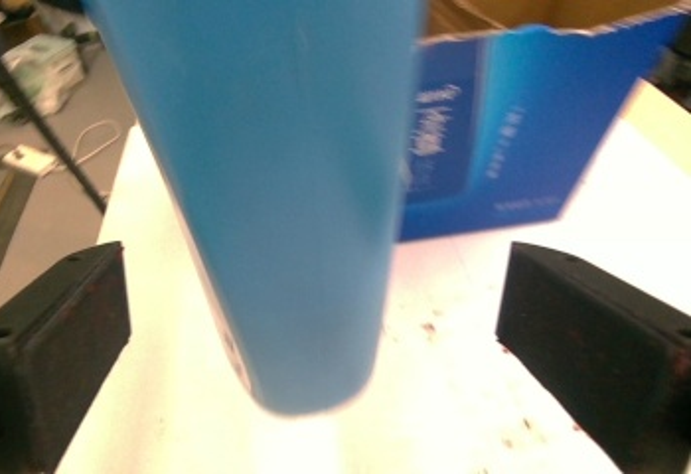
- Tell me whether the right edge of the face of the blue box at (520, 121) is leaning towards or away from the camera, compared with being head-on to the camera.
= Away from the camera
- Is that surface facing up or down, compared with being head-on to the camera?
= Down
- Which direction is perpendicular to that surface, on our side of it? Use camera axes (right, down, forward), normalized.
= [0.18, 0.76, -0.63]
